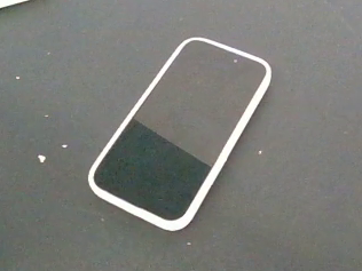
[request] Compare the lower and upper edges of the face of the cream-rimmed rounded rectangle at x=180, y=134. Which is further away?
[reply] The upper edge.
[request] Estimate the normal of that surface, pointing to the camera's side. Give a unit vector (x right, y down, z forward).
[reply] (-0.06, -0.55, -0.84)
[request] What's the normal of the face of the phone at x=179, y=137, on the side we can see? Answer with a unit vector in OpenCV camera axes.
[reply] (-0.06, -0.55, -0.84)
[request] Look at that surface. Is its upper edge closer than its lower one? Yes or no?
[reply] No.
